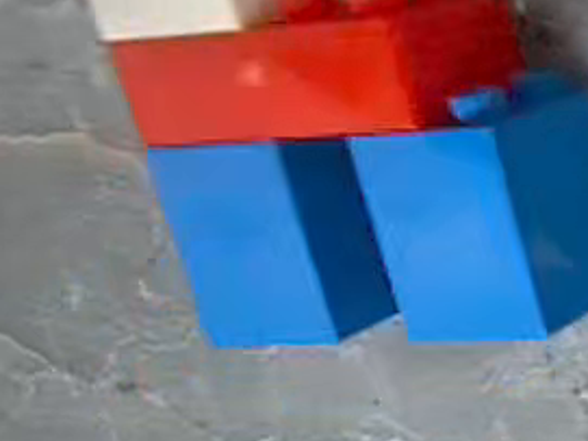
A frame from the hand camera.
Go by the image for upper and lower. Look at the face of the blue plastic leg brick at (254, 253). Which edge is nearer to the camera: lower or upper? the upper edge
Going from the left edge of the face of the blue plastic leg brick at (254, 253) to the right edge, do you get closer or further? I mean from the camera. closer
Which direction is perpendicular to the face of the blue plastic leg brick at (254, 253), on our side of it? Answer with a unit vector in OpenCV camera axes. (-0.68, 0.32, -0.66)
